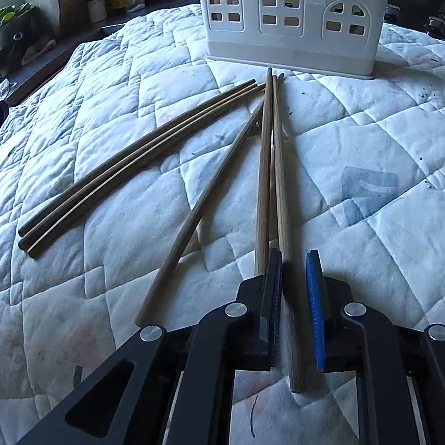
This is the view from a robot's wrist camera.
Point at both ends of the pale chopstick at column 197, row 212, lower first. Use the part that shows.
column 139, row 325 and column 264, row 103

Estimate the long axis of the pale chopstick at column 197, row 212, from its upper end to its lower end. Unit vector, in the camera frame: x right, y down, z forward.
[-0.41, 0.80, -0.43]

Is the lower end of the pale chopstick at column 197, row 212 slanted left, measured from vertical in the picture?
Yep

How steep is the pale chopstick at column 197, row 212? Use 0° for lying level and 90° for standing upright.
1°

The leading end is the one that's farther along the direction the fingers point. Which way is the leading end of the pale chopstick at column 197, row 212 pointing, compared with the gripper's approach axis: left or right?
Right

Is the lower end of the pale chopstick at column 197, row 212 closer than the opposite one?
Yep

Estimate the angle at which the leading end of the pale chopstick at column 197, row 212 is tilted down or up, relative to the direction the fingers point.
36° up

